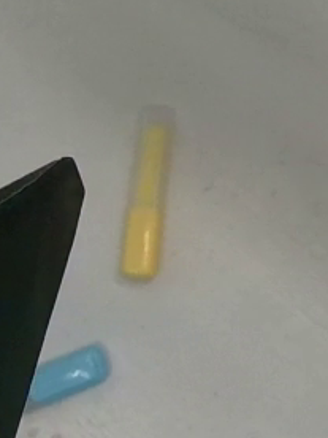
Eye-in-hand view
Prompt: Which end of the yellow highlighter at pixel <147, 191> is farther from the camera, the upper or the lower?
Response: upper

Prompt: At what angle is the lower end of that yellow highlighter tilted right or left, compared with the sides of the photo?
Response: left by 7°

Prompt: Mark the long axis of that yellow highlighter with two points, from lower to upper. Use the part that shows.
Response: <136, 280> and <157, 106>

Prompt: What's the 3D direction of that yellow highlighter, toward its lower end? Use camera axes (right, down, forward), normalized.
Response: x=-0.10, y=0.97, z=-0.20

